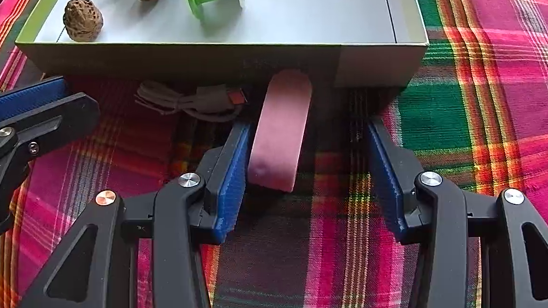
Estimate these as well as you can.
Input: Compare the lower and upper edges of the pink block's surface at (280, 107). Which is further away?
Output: Upper.
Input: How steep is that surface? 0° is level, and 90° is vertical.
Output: 8°.
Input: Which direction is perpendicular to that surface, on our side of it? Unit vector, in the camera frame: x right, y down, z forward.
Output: [0.04, -0.30, -0.95]
